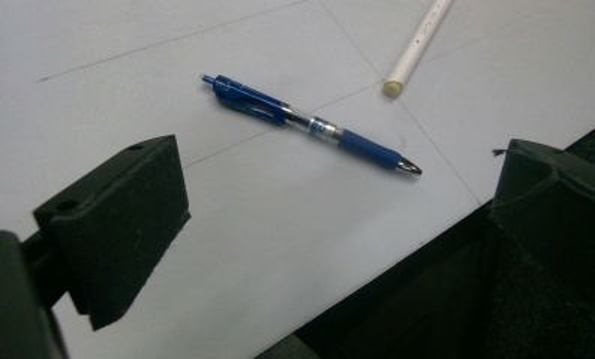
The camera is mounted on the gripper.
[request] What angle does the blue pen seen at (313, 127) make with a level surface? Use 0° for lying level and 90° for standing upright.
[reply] 1 deg
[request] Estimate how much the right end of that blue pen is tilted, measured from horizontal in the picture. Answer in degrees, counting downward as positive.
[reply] 22
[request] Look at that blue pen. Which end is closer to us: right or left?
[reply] the right end
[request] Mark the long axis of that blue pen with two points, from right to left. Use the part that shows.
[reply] (421, 171) and (200, 80)
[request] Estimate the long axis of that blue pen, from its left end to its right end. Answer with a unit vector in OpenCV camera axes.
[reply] (0.92, 0.39, -0.11)
